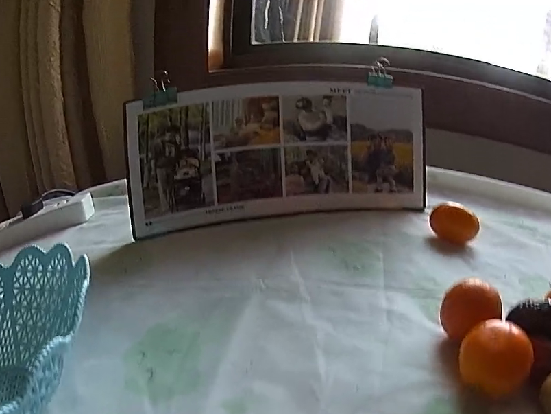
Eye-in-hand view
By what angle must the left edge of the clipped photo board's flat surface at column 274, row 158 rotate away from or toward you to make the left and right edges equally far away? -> turn it 8° away from me
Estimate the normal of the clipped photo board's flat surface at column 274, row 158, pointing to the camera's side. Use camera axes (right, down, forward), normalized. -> [0.14, -0.01, -0.99]
